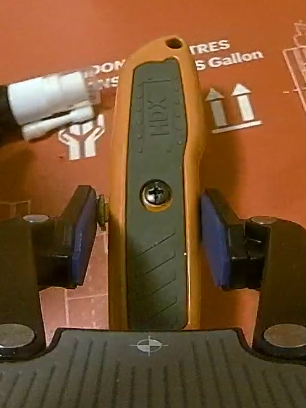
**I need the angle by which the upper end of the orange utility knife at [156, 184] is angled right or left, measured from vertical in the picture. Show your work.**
Ends: upper [161, 36]; lower [150, 330]
Result: right by 2°

